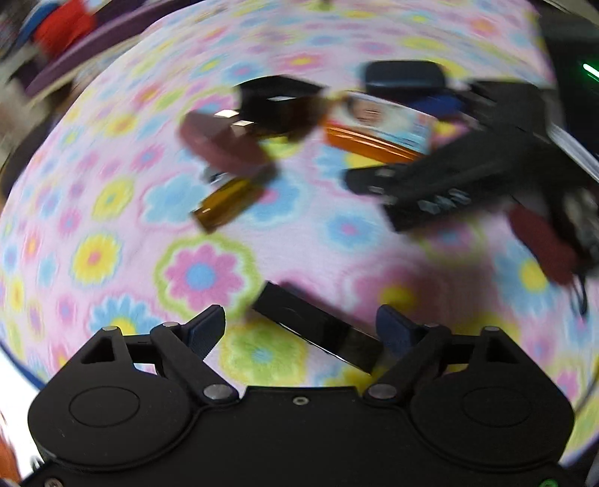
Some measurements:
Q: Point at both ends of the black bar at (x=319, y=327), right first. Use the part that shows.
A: (x=378, y=360) and (x=260, y=292)
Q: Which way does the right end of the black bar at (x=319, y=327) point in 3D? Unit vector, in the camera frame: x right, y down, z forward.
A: x=0.85, y=0.47, z=-0.23
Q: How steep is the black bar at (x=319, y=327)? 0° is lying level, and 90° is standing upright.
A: 6 degrees
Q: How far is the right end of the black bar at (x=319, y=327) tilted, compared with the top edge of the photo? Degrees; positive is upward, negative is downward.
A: -30
